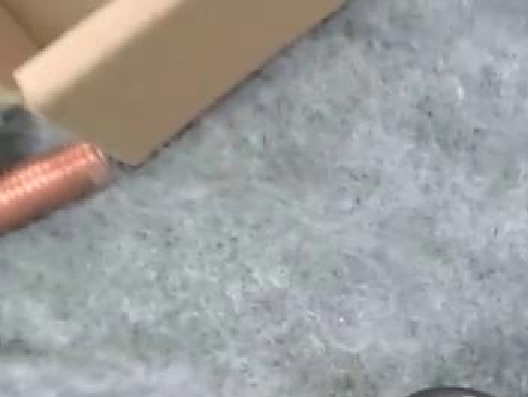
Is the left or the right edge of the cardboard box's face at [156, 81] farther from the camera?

the right edge

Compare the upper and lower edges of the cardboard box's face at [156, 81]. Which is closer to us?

the upper edge

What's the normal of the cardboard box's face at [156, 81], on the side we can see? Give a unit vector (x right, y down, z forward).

x=0.61, y=0.76, z=-0.21

